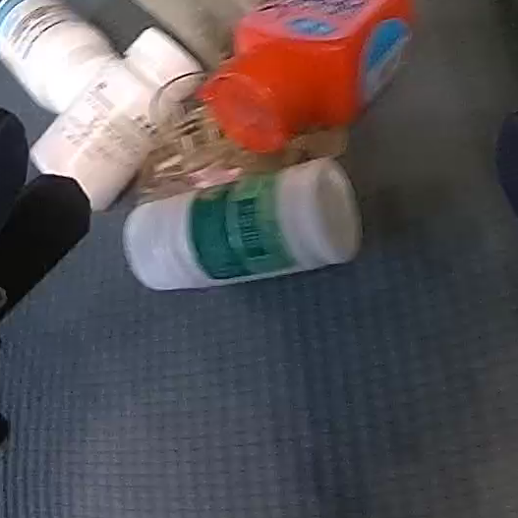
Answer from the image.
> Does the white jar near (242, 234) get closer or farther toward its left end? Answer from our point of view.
farther
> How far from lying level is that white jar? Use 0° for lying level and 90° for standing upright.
1°
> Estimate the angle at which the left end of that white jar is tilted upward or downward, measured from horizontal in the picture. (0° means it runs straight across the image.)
12° down
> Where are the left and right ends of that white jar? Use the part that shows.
(126, 256) and (357, 205)
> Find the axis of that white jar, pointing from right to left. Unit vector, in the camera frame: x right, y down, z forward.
(-0.88, 0.19, 0.44)
